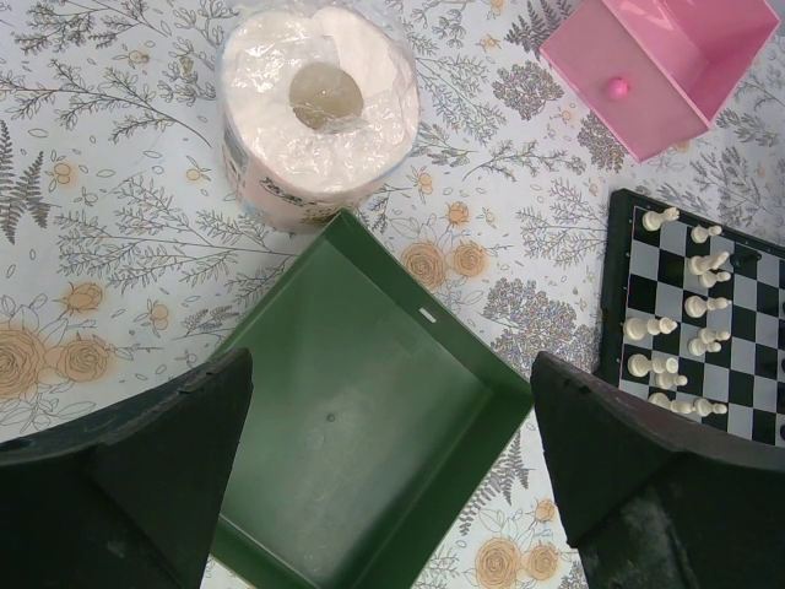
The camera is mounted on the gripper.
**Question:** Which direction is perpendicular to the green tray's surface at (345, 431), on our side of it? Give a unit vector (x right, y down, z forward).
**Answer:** x=0.32, y=-0.13, z=-0.94

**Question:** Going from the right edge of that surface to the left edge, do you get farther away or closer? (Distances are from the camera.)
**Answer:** Closer

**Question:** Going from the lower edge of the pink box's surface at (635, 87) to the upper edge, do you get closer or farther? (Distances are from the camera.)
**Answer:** Closer

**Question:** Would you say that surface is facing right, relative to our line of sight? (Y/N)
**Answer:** N

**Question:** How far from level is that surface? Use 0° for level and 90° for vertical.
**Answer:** 89 degrees

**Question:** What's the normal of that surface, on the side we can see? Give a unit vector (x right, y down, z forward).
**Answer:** x=-0.60, y=0.74, z=-0.30

